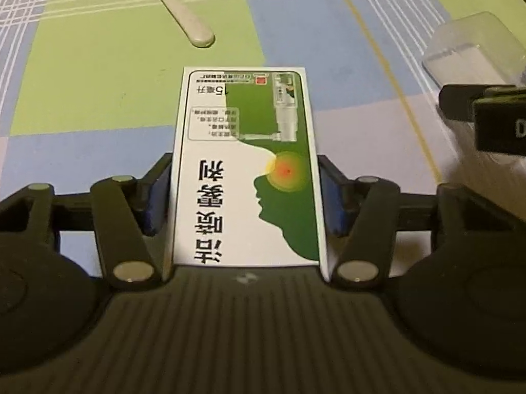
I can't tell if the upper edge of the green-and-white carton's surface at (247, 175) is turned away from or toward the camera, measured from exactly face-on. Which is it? Away from the camera.
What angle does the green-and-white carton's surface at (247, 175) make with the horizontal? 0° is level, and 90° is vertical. 3°.
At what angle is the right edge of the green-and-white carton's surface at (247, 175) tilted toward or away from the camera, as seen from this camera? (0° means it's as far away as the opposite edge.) 1° away from the camera.
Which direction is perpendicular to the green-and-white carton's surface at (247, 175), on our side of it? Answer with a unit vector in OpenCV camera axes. (0.05, -0.40, -0.92)
